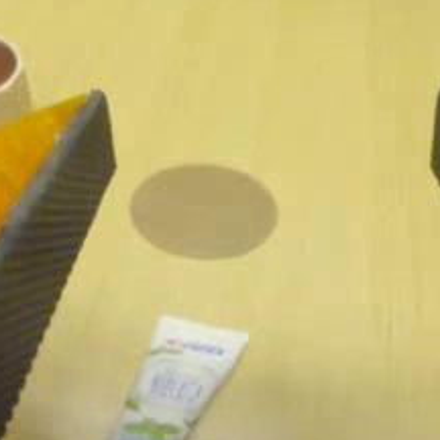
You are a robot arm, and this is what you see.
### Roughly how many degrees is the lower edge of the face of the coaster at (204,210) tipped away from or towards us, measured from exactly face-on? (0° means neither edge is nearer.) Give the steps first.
Normal (right, down, forward): [0.03, -0.50, -0.87]
Result: 31 degrees towards

